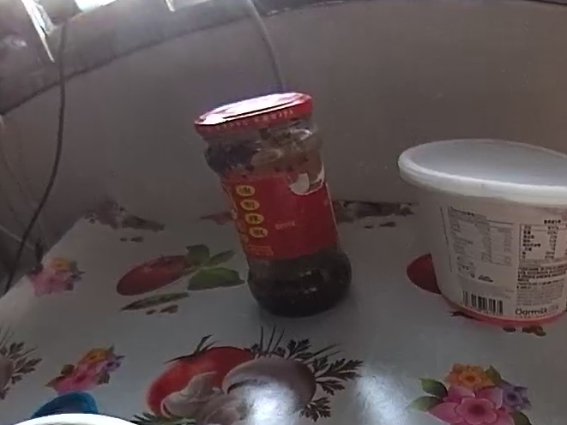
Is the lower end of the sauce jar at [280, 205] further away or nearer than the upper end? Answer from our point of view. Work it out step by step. Ends: lower [306, 315]; upper [250, 98]
Axis, upper to lower (right, down, forward): (0.20, 0.92, 0.33)
Result: further away
